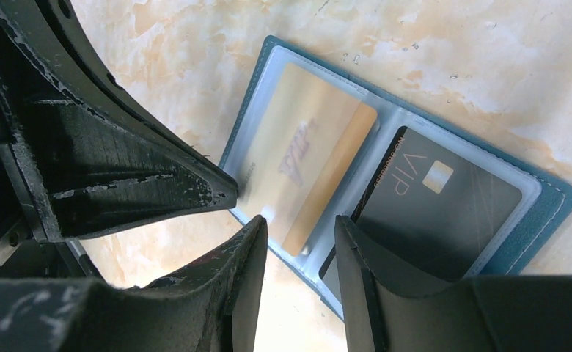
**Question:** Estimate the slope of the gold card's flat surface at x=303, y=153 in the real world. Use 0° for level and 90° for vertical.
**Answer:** 3°.

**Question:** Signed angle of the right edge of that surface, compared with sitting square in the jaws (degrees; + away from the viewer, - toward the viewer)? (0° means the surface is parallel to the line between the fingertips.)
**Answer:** -33

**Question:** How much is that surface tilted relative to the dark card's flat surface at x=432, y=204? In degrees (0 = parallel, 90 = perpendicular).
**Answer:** 5°.

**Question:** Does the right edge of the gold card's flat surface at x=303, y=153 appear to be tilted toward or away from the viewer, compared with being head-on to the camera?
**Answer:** Toward.

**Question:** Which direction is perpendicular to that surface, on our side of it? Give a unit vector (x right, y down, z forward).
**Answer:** (-0.60, 0.03, -0.80)

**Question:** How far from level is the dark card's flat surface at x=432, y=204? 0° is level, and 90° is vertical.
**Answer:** 4°.

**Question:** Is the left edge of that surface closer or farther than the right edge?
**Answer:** Farther.

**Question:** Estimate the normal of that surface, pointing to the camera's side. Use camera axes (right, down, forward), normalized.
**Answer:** (-0.61, -0.06, -0.79)

